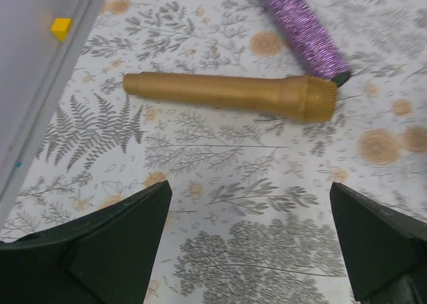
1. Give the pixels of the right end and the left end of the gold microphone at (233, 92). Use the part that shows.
(336, 103) and (123, 81)
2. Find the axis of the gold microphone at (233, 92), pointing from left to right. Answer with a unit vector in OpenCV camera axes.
(0.90, 0.15, -0.40)
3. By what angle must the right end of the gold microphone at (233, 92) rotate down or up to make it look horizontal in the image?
turn it up by 6 deg
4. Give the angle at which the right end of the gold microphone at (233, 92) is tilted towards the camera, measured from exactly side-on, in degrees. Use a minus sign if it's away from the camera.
25
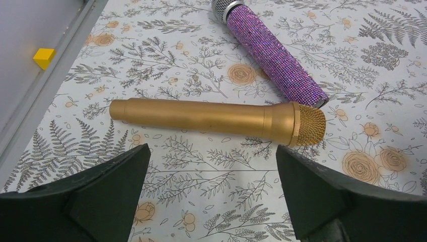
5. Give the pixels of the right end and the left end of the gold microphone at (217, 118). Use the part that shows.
(325, 129) and (109, 107)
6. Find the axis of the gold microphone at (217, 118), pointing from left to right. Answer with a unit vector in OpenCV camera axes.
(0.98, 0.10, -0.19)
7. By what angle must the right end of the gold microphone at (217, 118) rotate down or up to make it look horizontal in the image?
turn it up by 6 deg
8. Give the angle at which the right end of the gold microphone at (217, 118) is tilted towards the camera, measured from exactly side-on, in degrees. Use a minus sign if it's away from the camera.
12
